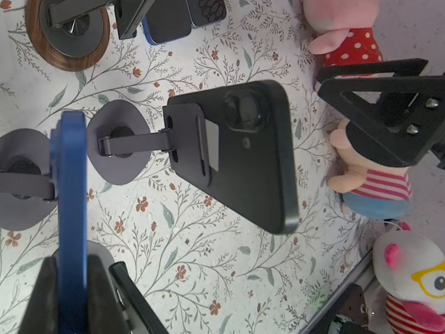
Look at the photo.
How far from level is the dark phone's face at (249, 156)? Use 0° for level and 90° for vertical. 66 degrees.
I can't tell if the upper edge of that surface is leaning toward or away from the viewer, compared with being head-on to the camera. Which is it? Toward.
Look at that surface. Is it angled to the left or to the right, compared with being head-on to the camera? Left.
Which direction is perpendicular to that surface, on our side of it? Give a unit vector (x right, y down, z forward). (-0.87, 0.17, -0.46)
